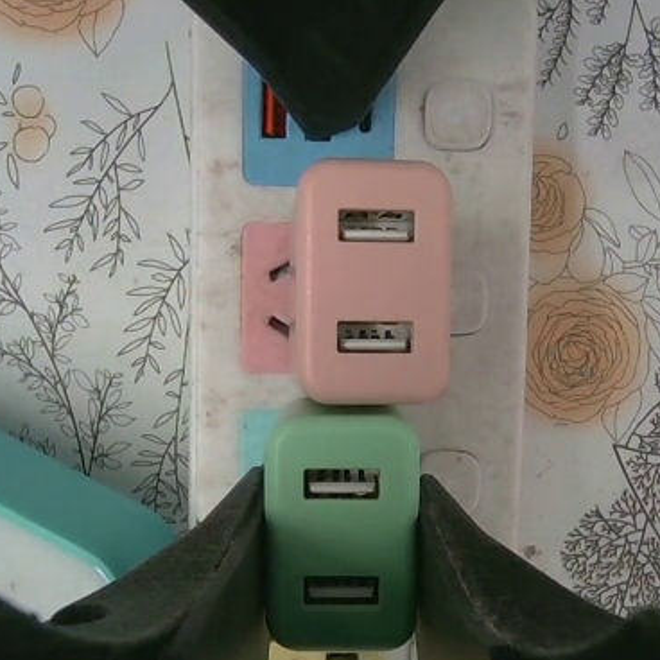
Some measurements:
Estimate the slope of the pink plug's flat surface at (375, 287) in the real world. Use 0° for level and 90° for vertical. 1 deg.
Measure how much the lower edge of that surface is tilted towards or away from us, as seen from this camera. Towards by 5 deg.
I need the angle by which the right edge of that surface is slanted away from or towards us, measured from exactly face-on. Away by 6 deg.
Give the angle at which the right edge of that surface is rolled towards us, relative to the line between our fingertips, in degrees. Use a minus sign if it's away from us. -5
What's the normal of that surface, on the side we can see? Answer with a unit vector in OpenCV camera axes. x=0.05, y=-0.04, z=-1.00
